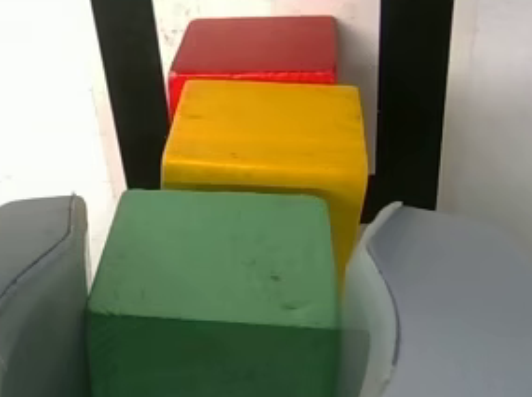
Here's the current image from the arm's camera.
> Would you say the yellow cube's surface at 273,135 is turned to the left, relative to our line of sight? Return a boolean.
False
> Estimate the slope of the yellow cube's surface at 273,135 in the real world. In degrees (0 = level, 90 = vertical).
88°
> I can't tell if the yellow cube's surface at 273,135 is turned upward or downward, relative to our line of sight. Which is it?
Upward
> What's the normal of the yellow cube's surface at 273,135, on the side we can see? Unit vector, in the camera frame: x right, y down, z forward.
x=0.08, y=-0.82, z=-0.56
